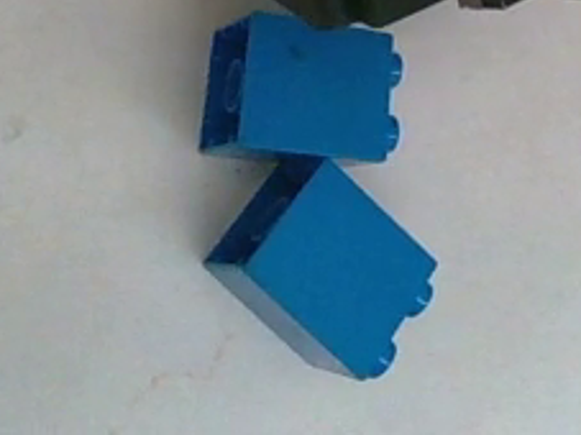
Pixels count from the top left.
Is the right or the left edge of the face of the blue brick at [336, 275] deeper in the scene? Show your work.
Normal (right, down, forward): (0.34, 0.03, -0.94)
Result: right

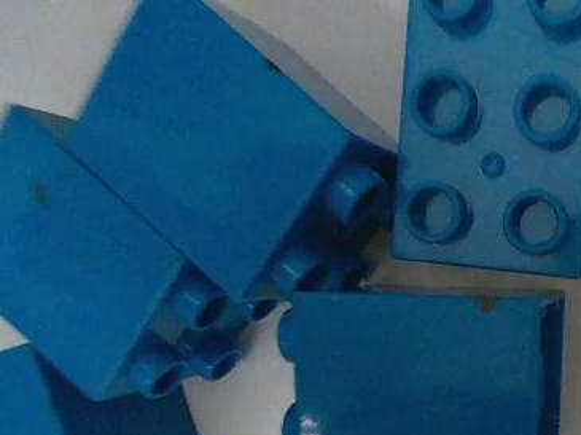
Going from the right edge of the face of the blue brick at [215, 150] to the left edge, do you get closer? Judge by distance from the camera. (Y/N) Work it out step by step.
Normal (right, down, forward): (-0.50, -0.04, -0.87)
Result: N

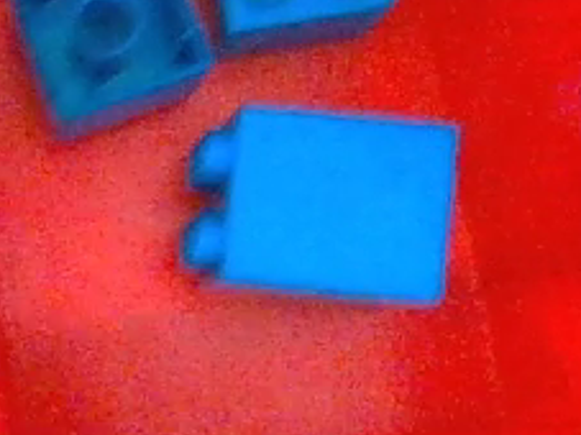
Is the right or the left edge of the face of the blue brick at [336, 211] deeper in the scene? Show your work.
Normal (right, down, forward): (0.23, -0.13, -0.96)
Result: right

